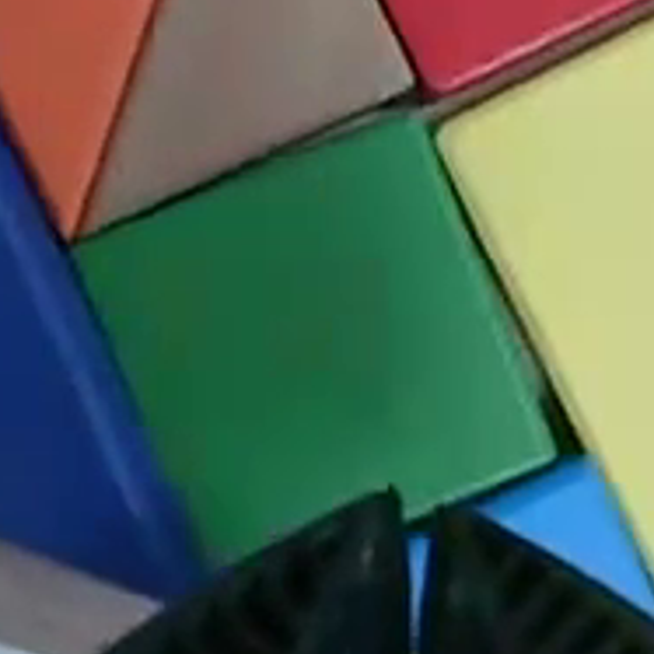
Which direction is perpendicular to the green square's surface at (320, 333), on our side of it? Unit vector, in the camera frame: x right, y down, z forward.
x=-0.04, y=0.08, z=-1.00
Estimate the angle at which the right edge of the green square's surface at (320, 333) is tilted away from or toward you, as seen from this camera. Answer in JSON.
{"direction": "toward", "degrees": 3}
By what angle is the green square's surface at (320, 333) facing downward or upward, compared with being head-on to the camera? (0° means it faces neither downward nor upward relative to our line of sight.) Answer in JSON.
{"direction": "down", "degrees": 5}
